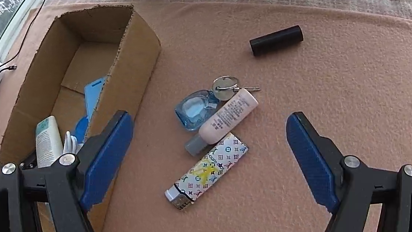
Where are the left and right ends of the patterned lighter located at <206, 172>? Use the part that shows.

<171, 203> and <239, 139>

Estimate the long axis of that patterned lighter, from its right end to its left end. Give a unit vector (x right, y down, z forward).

[-0.69, 0.72, 0.03]

